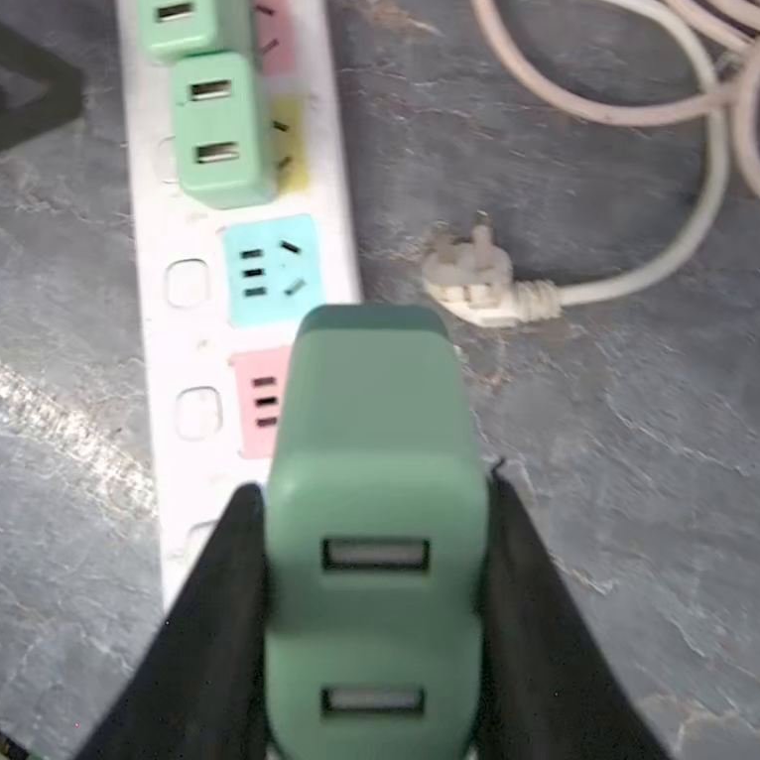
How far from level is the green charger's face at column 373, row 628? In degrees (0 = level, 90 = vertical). 17°
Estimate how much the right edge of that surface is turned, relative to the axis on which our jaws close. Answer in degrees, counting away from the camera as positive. -1
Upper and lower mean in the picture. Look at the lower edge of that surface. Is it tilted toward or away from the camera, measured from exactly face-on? away from the camera
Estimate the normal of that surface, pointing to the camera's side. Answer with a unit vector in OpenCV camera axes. x=0.01, y=0.42, z=-0.91
